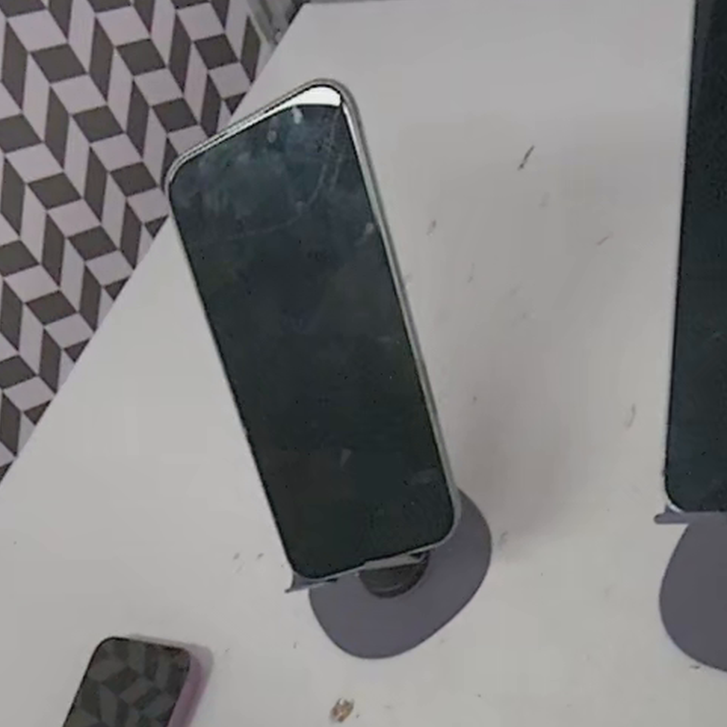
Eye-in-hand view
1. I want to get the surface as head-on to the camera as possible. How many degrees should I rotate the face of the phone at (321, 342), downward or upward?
Turn it up by 10 degrees
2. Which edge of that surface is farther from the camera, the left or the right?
Left
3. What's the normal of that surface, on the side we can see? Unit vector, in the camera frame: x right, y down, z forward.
[-0.24, 0.17, -0.95]
